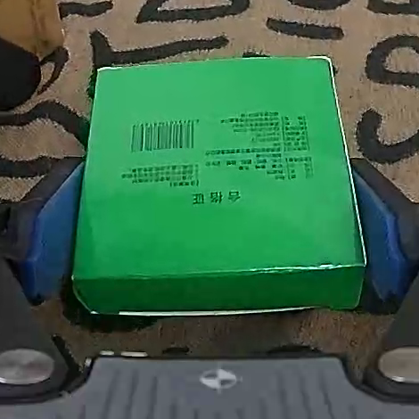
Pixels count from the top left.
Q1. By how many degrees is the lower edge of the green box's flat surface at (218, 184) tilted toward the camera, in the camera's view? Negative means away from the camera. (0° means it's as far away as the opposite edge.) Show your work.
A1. Normal (right, down, forward): x=-0.06, y=-0.50, z=-0.86
Result: 33

